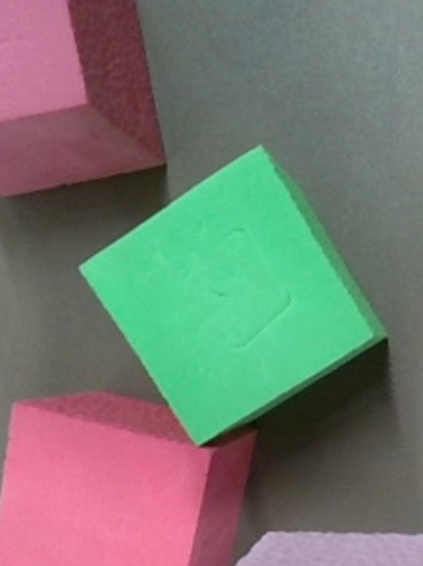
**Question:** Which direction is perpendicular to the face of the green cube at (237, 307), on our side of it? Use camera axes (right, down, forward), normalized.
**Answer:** [-0.27, -0.07, -0.96]

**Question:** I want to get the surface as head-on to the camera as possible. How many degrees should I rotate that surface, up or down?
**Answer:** turn it 2° down

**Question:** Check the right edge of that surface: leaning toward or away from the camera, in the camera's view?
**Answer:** toward the camera

